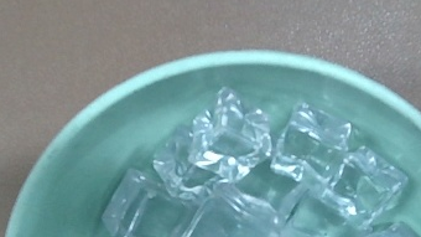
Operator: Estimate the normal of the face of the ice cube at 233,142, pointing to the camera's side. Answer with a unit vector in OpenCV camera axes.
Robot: [-0.21, 0.10, -0.97]
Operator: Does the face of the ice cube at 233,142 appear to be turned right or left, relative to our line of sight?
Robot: left
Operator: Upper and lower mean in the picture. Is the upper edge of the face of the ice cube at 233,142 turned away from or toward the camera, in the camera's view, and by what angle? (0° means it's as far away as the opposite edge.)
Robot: 8 degrees toward
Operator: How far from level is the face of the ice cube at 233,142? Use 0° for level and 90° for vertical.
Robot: 6 degrees
